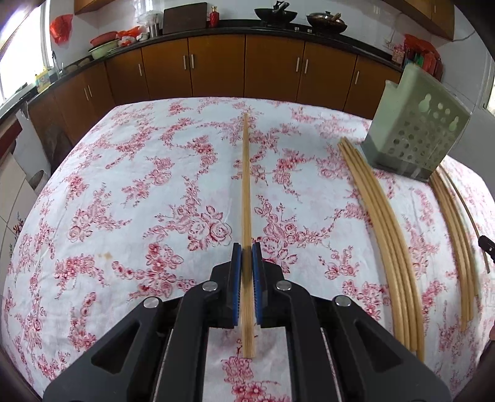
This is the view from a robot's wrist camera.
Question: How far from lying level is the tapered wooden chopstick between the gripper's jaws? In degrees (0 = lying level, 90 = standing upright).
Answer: 1°

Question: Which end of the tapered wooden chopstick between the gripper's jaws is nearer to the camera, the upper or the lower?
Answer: Lower

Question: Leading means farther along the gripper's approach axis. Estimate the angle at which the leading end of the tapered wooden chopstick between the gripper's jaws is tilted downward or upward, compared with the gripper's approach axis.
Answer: 38° up

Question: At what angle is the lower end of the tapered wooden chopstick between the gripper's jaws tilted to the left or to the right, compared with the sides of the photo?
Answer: 0°

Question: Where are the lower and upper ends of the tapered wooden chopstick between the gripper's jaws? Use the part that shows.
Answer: (247, 357) and (245, 113)

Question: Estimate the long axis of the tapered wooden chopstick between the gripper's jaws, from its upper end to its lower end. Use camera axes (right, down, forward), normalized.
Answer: [0.01, 0.80, -0.59]

